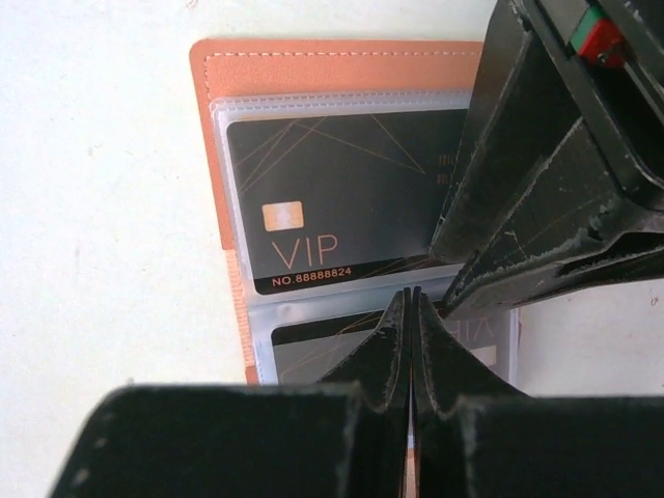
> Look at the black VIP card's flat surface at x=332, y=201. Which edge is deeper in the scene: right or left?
The right edge.
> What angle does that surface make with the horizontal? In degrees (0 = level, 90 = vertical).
2 degrees.
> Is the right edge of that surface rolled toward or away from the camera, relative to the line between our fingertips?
Away from the camera.
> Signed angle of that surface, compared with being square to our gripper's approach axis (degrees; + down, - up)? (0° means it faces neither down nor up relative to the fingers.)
-28
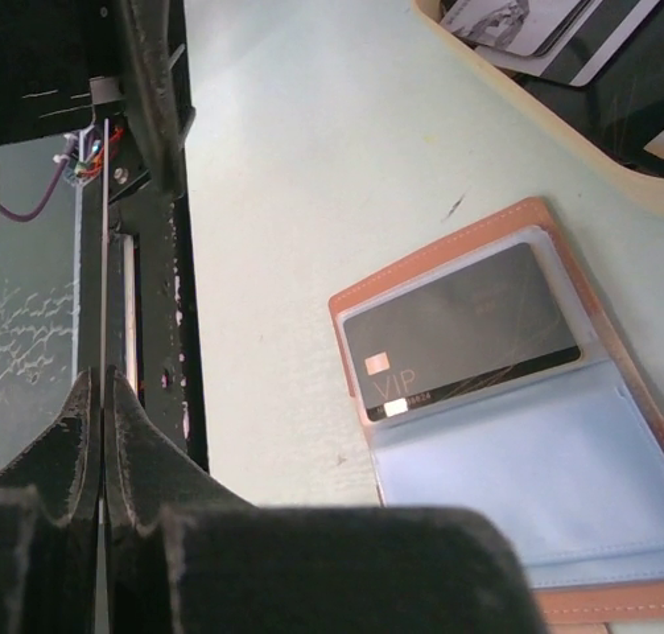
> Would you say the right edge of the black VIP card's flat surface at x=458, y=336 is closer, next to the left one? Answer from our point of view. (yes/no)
Yes.
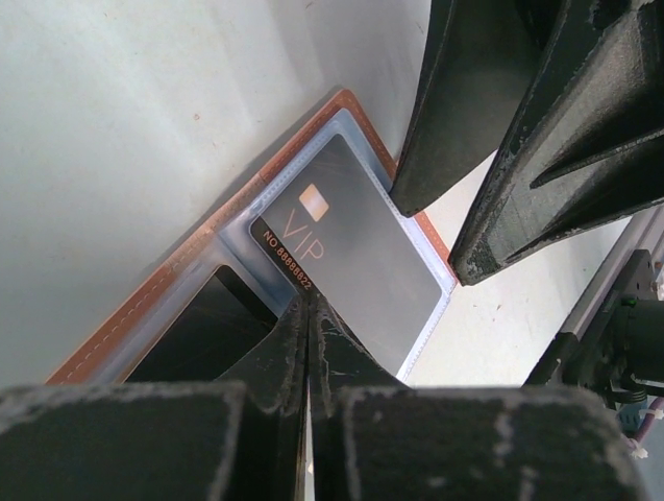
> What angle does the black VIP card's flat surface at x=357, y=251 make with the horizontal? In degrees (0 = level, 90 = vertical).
1 degree.
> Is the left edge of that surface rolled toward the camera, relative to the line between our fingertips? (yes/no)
Yes.
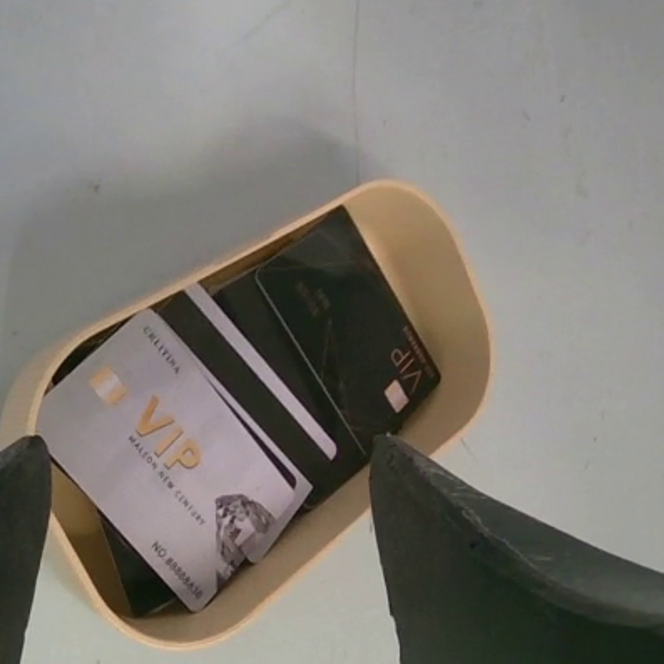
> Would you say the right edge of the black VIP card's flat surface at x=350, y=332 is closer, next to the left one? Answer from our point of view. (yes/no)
No.
